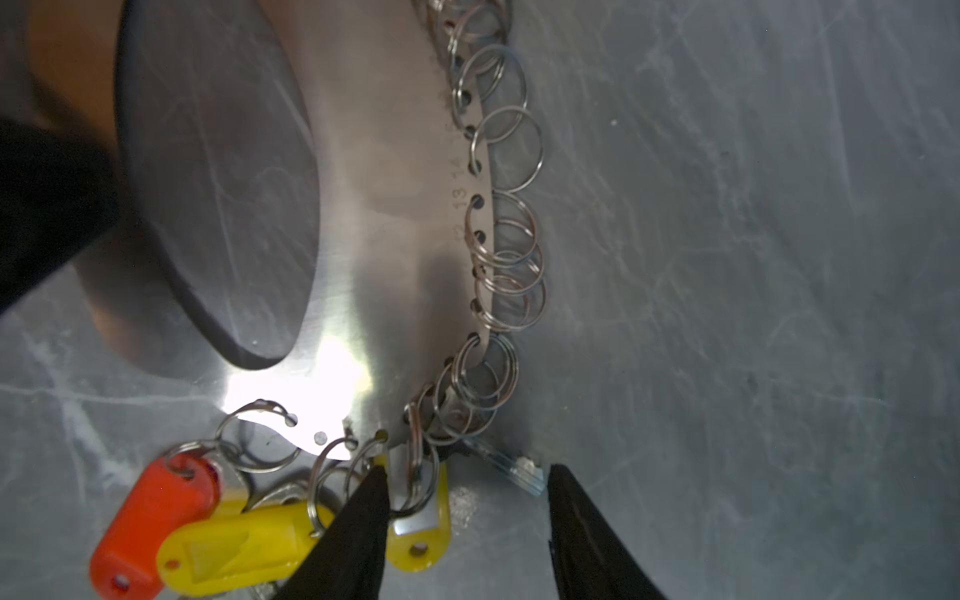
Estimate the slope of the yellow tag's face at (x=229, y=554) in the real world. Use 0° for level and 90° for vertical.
4°
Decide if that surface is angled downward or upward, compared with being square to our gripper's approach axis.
up
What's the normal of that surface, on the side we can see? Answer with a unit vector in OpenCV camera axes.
(0.14, 0.03, -0.99)
